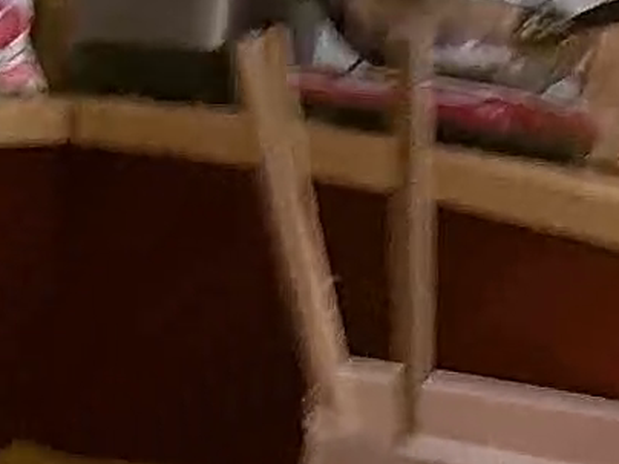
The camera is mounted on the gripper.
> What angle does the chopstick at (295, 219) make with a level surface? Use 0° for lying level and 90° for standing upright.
69°.
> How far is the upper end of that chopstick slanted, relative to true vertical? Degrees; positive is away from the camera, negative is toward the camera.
5
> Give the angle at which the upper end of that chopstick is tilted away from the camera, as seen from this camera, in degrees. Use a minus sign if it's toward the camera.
-4
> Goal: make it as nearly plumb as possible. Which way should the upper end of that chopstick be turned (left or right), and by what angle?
Turn it right by 20°.
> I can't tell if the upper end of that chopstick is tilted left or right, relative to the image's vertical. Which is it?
Left.
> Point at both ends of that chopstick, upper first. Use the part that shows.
(255, 30) and (336, 409)
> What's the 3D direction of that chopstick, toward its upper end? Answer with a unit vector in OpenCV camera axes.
x=-0.21, y=-0.97, z=-0.08
